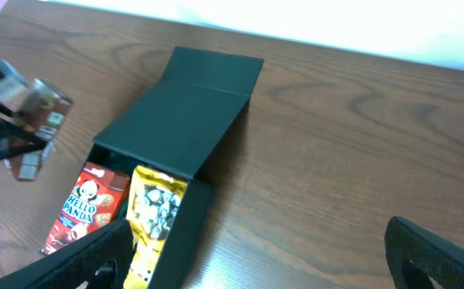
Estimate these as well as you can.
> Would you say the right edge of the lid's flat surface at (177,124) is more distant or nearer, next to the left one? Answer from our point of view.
Nearer.
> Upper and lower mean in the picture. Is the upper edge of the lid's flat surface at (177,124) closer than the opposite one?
No.
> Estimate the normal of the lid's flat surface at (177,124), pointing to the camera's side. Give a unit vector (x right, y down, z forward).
[-0.17, -0.66, -0.73]
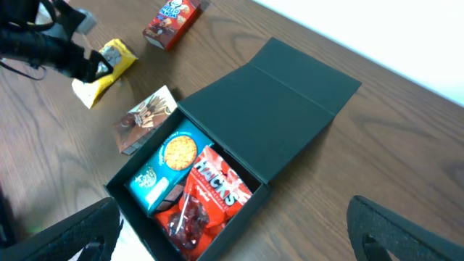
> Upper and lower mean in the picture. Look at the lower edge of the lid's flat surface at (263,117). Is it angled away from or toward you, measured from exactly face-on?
Toward me.
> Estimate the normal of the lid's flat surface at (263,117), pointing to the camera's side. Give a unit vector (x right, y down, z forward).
[0.05, -0.64, -0.77]
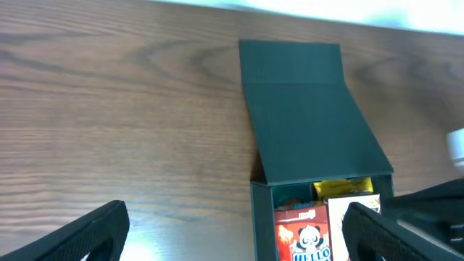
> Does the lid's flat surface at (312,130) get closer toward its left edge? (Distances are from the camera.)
Yes.
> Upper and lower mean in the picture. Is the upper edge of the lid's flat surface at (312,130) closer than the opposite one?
No.
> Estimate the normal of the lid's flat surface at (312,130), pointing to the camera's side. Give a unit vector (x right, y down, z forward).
[0.16, -0.54, -0.82]
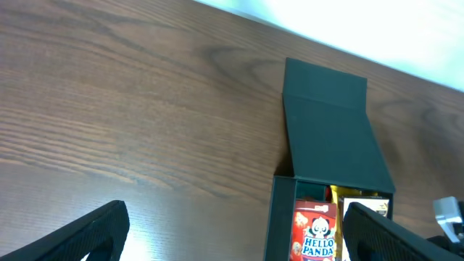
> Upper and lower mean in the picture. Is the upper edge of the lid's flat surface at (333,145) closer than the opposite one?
No.
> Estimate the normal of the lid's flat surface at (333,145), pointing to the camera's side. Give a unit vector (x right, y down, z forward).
[0.27, -0.53, -0.80]
